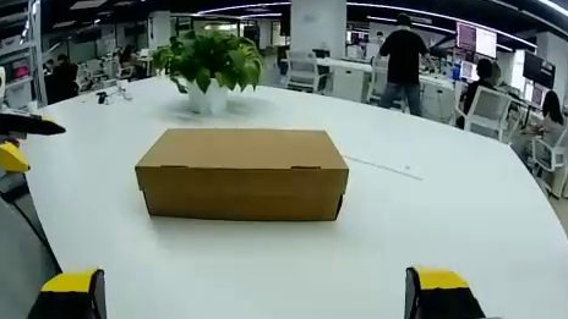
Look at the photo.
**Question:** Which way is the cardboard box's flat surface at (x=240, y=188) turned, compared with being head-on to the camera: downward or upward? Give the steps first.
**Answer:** Normal (right, down, forward): x=0.07, y=0.47, z=-0.88
Result: Down.

